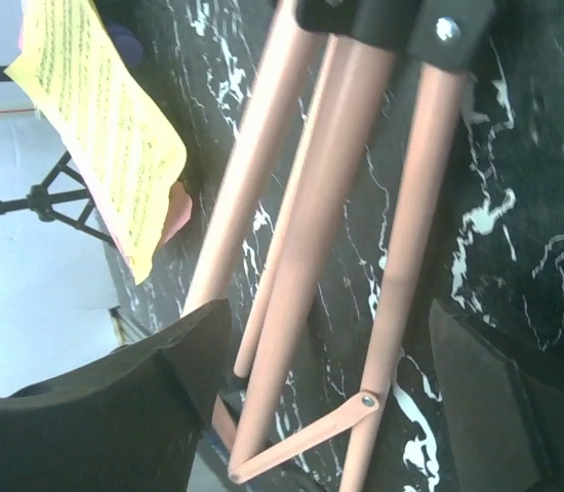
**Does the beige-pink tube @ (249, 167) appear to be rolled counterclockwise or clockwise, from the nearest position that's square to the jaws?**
clockwise

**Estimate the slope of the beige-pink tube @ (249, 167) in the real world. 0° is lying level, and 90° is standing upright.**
11°

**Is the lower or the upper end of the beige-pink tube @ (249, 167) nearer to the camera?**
the upper end

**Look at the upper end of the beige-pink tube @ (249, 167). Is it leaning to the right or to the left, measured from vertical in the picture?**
to the right

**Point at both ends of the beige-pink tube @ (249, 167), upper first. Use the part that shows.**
(306, 5) and (196, 318)

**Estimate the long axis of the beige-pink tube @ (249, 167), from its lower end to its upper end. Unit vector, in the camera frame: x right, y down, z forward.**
x=0.33, y=-0.76, z=-0.56

